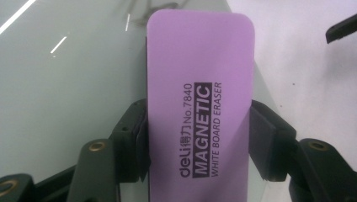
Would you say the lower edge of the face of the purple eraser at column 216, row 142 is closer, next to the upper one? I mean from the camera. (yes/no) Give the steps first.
Normal (right, down, forward): x=0.10, y=0.09, z=-0.99
Result: no
